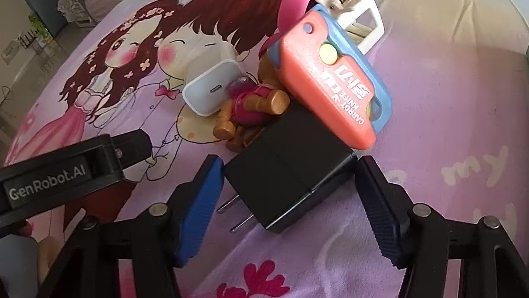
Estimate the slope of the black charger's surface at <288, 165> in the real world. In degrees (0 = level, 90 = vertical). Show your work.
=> Normal (right, down, forward): [-0.33, -0.37, -0.87]
Up: [-0.30, -0.42, -0.86]
Result: 4 degrees
